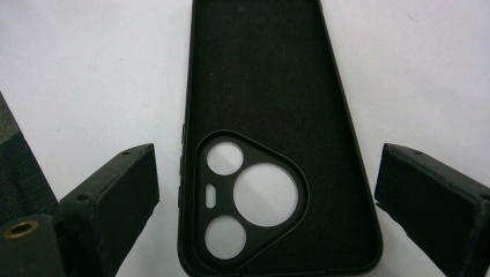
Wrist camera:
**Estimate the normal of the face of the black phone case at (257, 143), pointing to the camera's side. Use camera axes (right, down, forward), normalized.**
x=-0.03, y=-0.41, z=-0.91

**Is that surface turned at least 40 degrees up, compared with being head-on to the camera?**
No.

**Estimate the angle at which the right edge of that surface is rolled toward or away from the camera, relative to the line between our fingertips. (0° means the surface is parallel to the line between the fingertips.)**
Toward the camera by 2 degrees.

